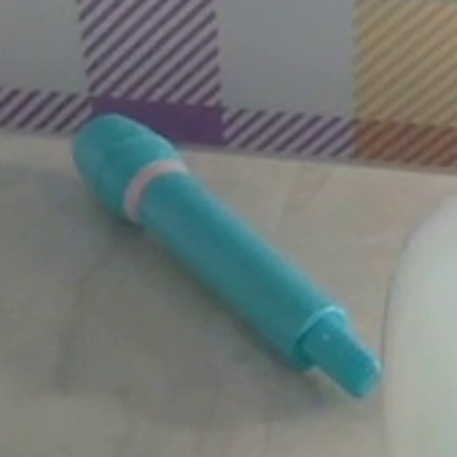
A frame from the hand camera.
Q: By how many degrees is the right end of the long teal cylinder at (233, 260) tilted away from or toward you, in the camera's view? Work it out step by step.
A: Ends: right (373, 390); left (85, 123)
Axis, left to right (right, down, forward): x=0.52, y=0.49, z=-0.70
Result: 44° toward.
